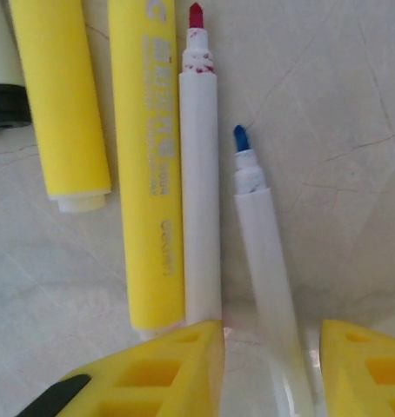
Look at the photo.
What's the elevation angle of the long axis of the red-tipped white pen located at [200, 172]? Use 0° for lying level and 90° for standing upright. 4 deg
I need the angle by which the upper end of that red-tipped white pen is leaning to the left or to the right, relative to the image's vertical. 1 deg to the left
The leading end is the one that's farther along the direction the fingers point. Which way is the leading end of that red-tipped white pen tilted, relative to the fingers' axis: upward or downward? upward
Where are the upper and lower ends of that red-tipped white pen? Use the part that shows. [197, 6] and [203, 323]
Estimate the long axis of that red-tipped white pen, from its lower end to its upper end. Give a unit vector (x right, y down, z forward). x=-0.02, y=-0.99, z=-0.14
